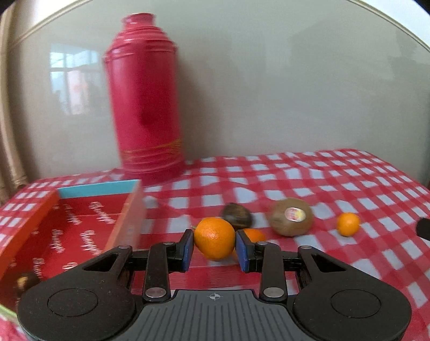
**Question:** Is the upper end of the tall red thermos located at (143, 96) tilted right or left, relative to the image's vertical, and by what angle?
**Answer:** 5 degrees left

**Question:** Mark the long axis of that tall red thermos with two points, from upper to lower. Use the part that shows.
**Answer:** (140, 12) and (155, 182)

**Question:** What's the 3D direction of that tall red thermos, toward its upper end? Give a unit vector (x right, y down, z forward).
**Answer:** [-0.03, -0.91, -0.41]

